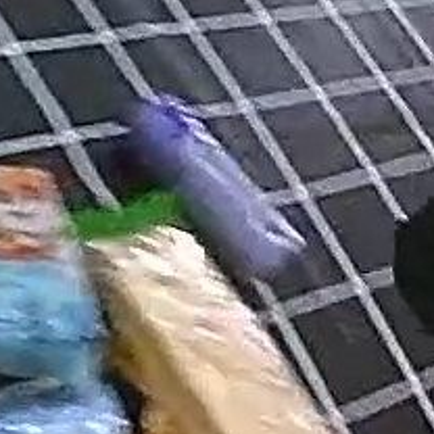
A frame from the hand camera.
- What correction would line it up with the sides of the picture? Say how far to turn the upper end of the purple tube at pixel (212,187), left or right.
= turn it right by 40°
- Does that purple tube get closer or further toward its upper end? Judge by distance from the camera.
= further
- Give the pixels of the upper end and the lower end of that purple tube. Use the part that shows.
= (140,103) and (282,272)
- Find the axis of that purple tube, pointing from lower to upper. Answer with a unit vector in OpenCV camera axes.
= (-0.66, -0.74, 0.14)
